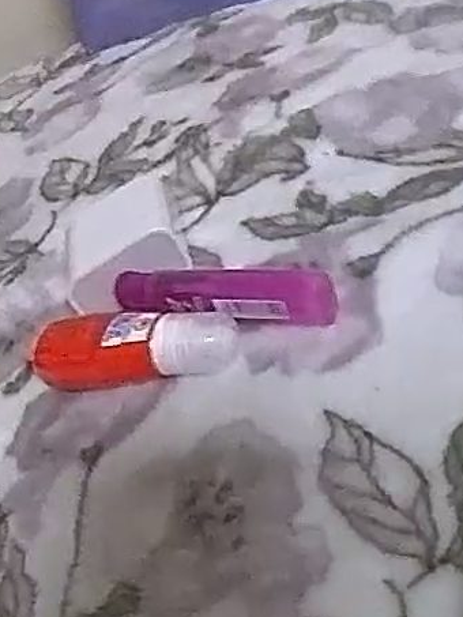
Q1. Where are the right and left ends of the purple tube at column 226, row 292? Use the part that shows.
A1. column 339, row 299 and column 114, row 291

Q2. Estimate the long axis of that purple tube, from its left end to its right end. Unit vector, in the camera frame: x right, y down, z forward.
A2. [0.87, 0.08, -0.49]

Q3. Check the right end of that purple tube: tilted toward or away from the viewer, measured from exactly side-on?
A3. toward the viewer

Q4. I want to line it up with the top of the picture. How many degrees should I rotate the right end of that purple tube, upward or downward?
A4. turn it upward by 2 deg

